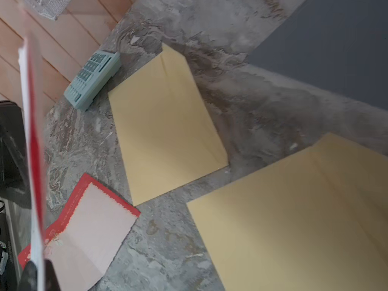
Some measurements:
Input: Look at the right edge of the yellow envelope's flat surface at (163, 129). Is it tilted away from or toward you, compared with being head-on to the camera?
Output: Toward
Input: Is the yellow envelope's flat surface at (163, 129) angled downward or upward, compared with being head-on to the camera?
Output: Up
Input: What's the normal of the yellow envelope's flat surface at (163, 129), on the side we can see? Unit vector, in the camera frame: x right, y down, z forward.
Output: [-0.40, -0.46, -0.79]
